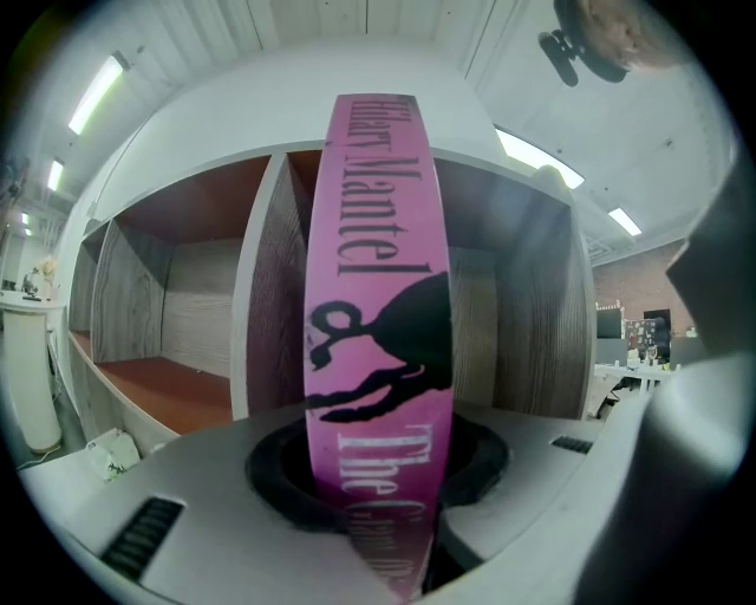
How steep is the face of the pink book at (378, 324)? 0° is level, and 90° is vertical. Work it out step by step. Normal (right, down, forward): (-0.01, -0.13, -0.99)
Up: (-0.05, 0.99, -0.13)
Result: 90 degrees
